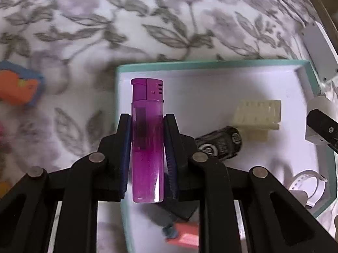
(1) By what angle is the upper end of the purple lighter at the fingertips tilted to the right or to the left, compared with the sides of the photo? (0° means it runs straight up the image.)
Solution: left by 1°
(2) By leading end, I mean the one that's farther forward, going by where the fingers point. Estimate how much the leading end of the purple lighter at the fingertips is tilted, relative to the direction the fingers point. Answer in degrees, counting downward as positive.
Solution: -60
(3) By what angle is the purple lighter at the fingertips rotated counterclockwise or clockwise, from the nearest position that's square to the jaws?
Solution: CCW by 2°
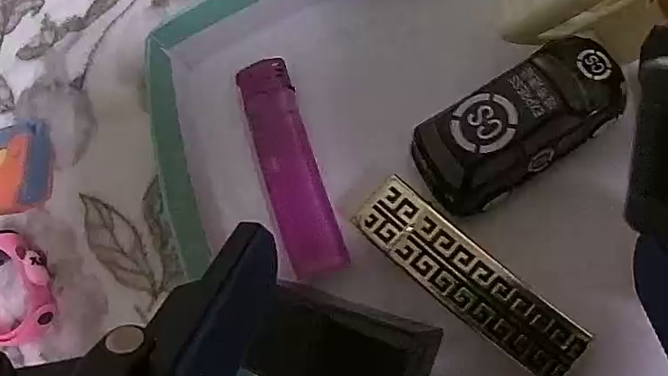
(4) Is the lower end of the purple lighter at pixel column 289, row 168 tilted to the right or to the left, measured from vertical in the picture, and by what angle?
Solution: right by 17°
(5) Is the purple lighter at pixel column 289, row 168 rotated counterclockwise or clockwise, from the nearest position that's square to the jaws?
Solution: CCW
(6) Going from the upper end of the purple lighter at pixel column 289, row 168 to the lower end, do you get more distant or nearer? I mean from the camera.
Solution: nearer
